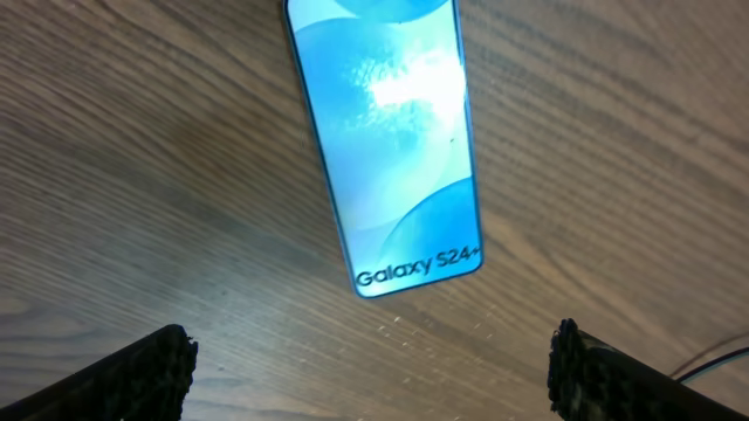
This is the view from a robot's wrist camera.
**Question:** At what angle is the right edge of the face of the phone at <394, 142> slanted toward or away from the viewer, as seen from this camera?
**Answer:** Away from the viewer by 11 degrees

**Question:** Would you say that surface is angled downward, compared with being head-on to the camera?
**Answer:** Yes

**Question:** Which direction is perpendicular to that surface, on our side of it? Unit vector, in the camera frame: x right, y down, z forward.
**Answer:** [0.14, 0.33, -0.93]

